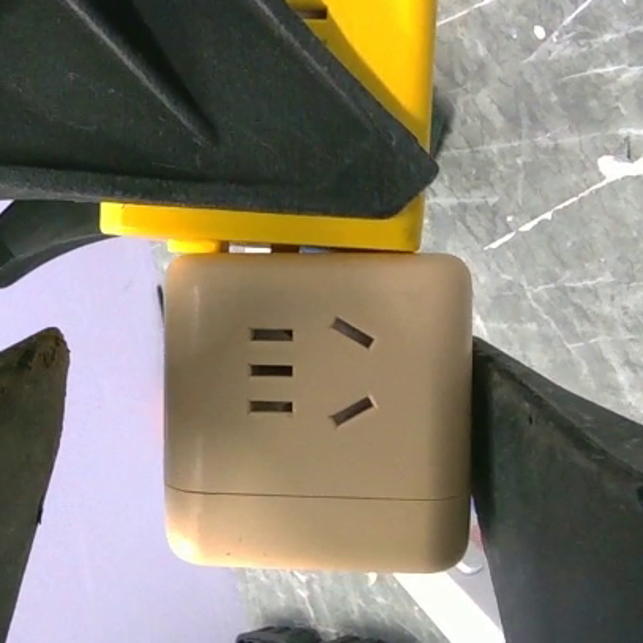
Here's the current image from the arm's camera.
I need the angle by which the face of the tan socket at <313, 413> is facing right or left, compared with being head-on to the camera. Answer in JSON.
{"direction": "left", "degrees": 2}
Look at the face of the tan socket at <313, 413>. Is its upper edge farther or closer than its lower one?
closer
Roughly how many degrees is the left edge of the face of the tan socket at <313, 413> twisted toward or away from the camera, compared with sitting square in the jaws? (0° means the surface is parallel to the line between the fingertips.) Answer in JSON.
{"direction": "away", "degrees": 4}
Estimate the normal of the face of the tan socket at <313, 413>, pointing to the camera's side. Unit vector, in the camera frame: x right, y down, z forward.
(-0.02, 0.09, -1.00)
